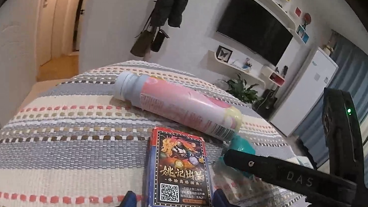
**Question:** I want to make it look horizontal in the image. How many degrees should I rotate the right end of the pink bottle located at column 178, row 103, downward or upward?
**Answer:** Turn it upward by 22°.

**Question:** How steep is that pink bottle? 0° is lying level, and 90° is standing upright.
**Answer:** 2°.

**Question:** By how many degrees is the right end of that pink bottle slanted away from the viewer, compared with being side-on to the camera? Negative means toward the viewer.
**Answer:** -2

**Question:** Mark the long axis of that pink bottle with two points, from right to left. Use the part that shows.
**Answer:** column 238, row 130 and column 115, row 82

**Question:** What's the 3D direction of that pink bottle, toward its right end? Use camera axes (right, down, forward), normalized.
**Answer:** (0.93, 0.38, 0.01)

